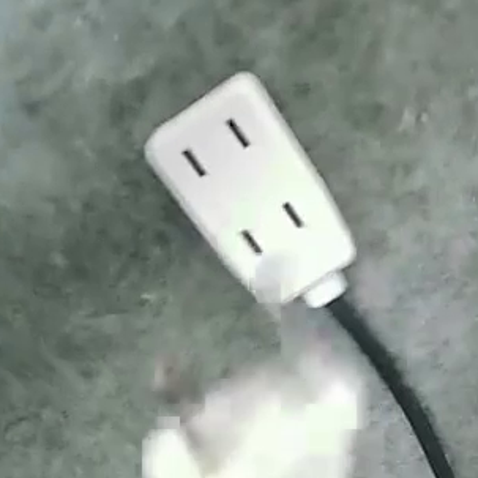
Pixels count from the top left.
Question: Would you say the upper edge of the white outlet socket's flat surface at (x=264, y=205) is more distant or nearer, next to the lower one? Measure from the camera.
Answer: Nearer.

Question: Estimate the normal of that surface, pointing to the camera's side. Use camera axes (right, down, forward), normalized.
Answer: (-0.05, 0.27, -0.96)

